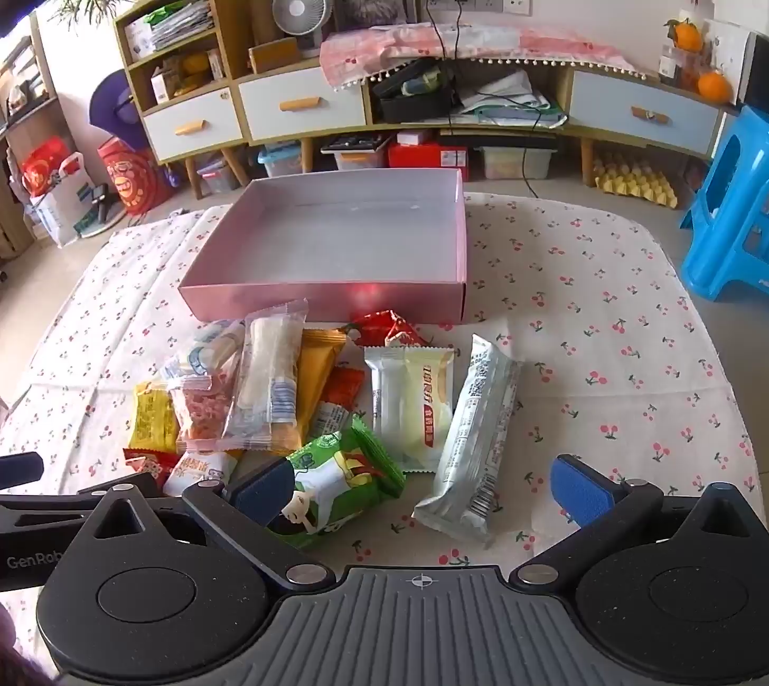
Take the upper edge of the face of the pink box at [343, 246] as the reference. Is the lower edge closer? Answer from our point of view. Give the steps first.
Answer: Normal (right, down, forward): [-0.10, -0.62, -0.78]
Result: Yes.
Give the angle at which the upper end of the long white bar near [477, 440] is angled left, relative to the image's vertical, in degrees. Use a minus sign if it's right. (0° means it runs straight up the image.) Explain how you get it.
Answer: Ends: upper [497, 339]; lower [454, 539]
Result: -12
